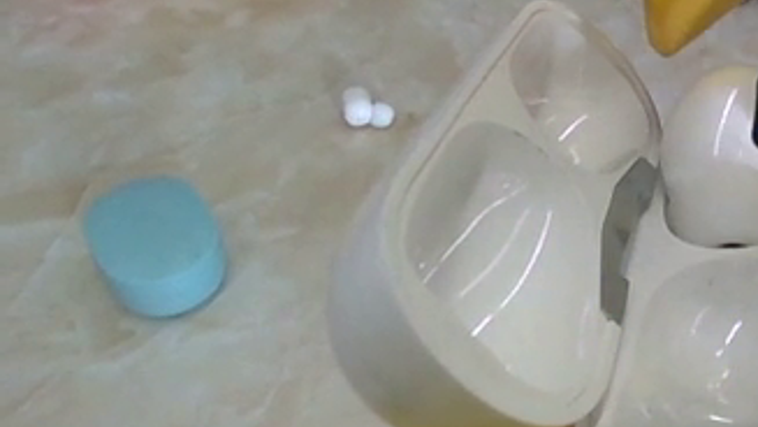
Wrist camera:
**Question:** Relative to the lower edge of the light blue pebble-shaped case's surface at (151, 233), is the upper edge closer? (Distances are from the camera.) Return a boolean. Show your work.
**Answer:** Normal (right, down, forward): [-0.10, -0.68, -0.73]
Result: False

